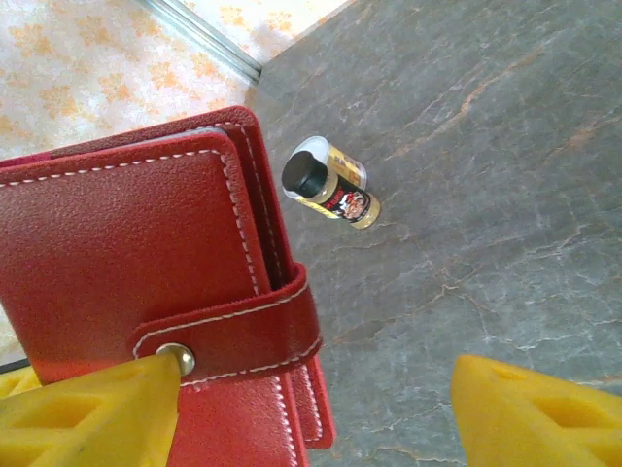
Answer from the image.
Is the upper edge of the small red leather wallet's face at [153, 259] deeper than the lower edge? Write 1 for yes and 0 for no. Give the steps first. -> Normal (right, down, forward): (-0.02, 0.34, -0.94)
Result: 0
